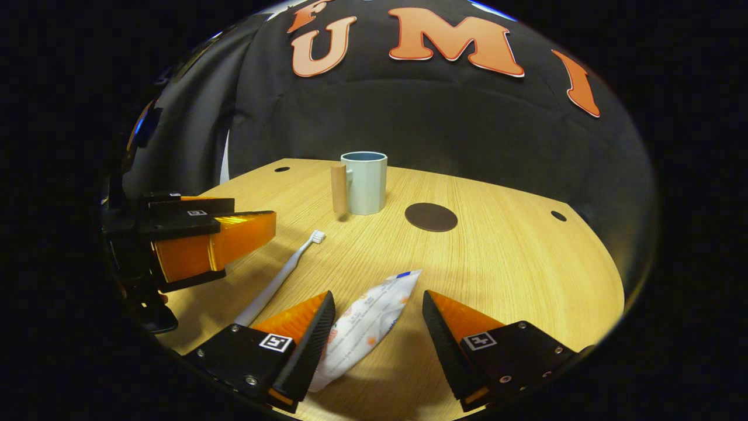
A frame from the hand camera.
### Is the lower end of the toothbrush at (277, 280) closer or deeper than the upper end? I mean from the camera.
closer

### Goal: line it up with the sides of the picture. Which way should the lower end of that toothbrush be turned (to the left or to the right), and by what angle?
turn it 39° right

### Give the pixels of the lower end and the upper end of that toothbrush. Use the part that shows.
(241, 329) and (320, 230)

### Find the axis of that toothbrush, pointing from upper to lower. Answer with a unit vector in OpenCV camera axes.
(-0.26, 0.49, -0.83)

